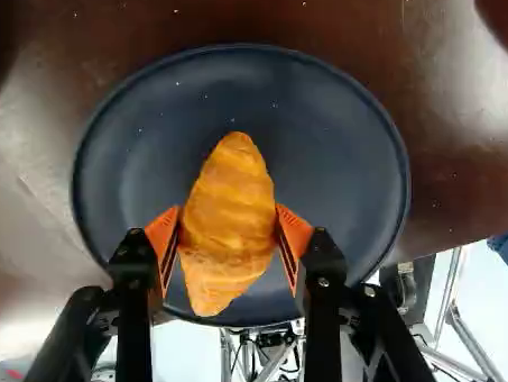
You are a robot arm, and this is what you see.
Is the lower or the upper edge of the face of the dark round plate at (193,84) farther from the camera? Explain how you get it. Normal (right, down, forward): [0.07, 0.53, -0.84]
Result: The lower edge
